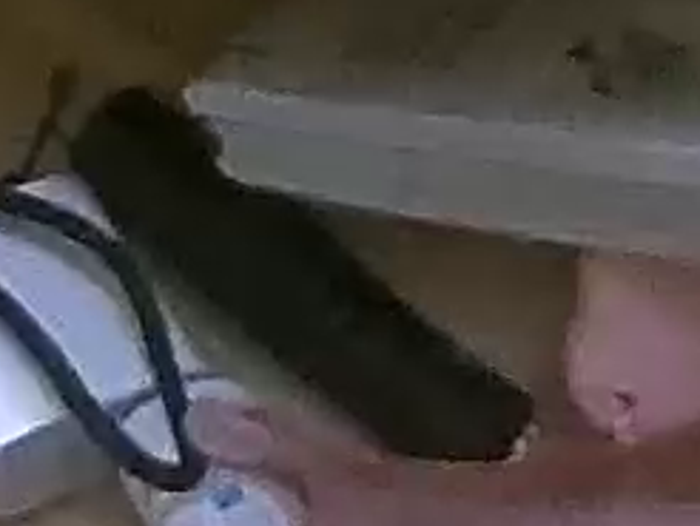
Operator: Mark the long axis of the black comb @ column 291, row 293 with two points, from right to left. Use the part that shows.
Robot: column 510, row 463 and column 80, row 113
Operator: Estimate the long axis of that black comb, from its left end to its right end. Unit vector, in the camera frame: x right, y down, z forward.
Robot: [0.72, 0.57, -0.39]
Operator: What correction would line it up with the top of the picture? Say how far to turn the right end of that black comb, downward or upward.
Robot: Turn it 39 degrees up.
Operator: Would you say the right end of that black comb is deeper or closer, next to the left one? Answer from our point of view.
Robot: Closer.
